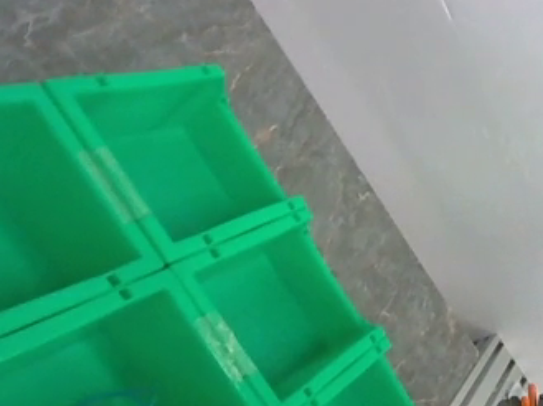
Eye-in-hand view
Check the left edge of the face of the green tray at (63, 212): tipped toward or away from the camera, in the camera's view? Away from the camera.
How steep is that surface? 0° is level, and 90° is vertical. 87°.
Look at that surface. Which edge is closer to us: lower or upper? The upper edge.
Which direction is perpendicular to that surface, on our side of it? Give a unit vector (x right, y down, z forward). x=-0.58, y=0.24, z=-0.78
